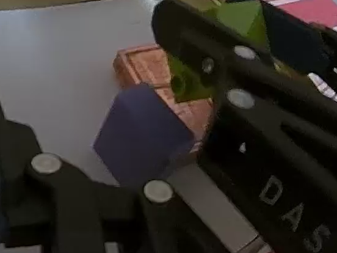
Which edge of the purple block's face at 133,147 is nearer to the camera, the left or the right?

Right

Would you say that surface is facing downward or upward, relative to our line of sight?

Down

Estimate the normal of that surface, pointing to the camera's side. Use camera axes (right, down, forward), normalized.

[-0.63, 0.39, -0.67]

